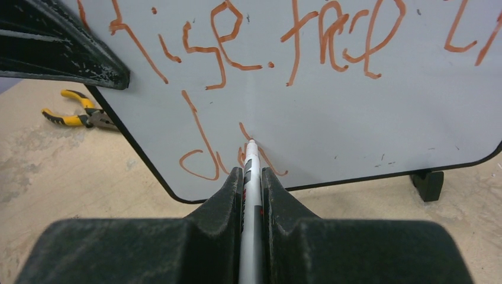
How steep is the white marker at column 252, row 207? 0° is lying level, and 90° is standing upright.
37 degrees
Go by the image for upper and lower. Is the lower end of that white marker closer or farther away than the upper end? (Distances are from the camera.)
closer
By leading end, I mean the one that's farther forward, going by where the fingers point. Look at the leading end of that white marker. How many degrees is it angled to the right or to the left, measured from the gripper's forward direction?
1 degree to the left
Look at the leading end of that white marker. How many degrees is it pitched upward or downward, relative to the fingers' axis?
25 degrees downward
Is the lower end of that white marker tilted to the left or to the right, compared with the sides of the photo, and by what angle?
0 degrees
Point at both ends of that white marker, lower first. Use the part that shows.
column 252, row 283 and column 252, row 139
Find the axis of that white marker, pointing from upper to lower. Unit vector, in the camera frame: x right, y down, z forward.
x=-0.01, y=0.36, z=-0.93
